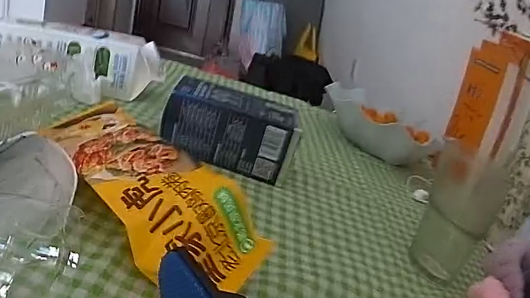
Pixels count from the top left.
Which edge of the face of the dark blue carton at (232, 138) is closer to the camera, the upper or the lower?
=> the upper edge
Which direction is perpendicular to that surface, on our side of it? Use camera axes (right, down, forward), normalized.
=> x=-0.01, y=0.36, z=-0.93
